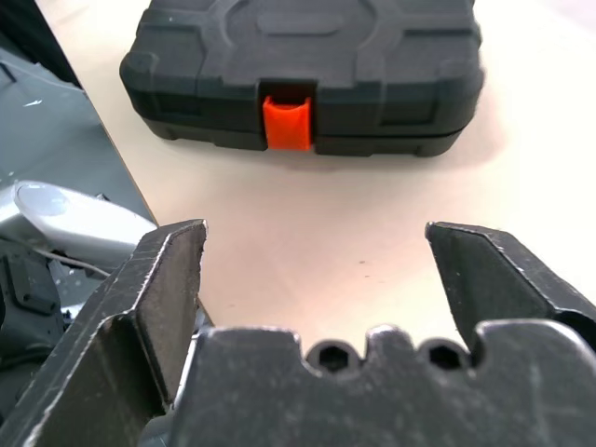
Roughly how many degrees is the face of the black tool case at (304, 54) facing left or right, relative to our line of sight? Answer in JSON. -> {"direction": "left", "degrees": 5}
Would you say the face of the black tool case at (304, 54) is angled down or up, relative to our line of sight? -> up
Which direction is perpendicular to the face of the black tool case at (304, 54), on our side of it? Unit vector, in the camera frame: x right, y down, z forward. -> [-0.07, -0.44, -0.89]
